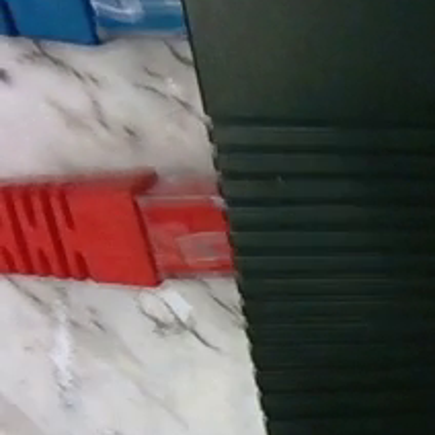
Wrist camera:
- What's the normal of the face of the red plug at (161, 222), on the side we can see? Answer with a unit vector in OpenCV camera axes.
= [-0.33, 0.35, -0.88]
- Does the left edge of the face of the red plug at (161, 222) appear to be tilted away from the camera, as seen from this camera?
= yes
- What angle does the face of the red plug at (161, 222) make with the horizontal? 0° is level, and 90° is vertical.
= 5 degrees
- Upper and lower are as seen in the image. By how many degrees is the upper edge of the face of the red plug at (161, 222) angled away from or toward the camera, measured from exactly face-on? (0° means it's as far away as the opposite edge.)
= 23 degrees toward the camera
